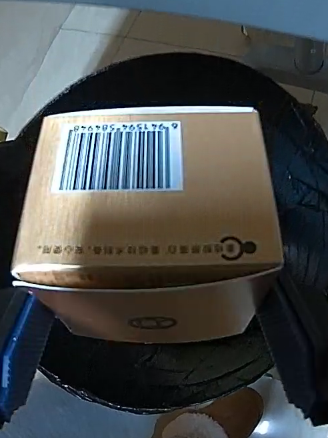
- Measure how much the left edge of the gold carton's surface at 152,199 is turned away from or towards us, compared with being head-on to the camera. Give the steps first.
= Normal (right, down, forward): (-0.02, -0.47, -0.88)
Result: 3 degrees away
